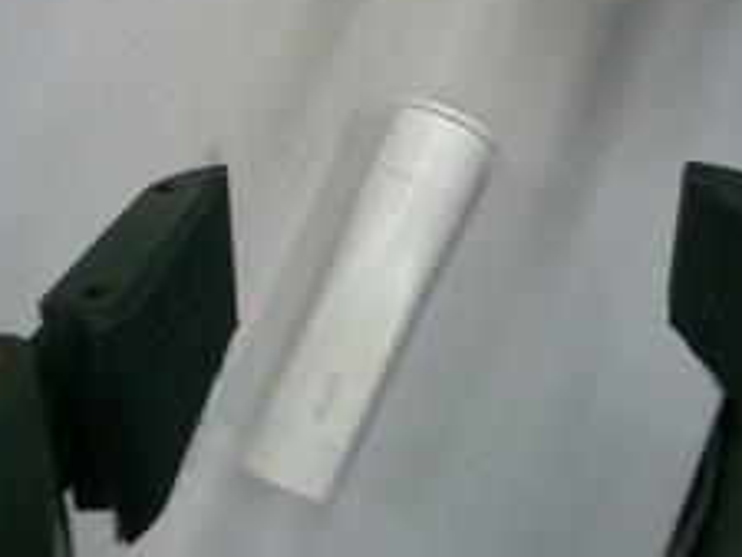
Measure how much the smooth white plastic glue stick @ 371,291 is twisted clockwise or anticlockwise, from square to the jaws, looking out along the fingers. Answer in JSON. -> {"direction": "clockwise", "degrees": 28}
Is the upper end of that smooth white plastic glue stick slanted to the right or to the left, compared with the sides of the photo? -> right
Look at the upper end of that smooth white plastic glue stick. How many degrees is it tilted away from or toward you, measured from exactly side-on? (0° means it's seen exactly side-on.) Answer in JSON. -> {"direction": "toward", "degrees": 1}
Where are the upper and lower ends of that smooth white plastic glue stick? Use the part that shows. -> 454,113 and 281,486
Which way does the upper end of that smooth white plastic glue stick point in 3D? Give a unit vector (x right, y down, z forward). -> (0.42, -0.91, 0.00)
